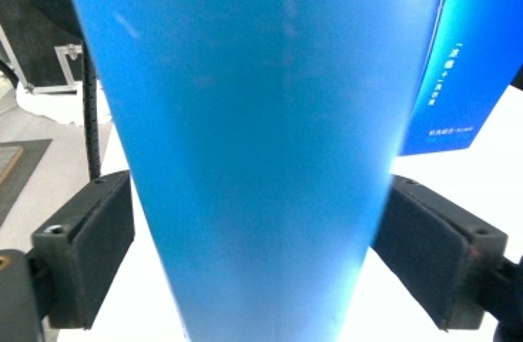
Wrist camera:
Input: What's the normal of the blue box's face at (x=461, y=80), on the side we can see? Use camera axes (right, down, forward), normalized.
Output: x=0.22, y=0.63, z=-0.74
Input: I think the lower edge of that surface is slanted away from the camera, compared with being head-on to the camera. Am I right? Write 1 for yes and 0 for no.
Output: 1
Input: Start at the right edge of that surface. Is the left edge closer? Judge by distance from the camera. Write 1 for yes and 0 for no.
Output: 1
